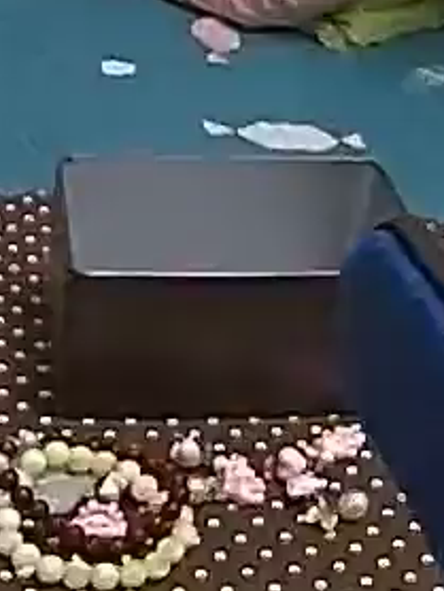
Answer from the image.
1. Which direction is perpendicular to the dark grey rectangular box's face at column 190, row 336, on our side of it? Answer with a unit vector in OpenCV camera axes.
(0.16, 0.54, -0.83)
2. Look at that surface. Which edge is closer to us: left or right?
The left edge
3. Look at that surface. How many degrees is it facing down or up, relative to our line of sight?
Down by 35 degrees
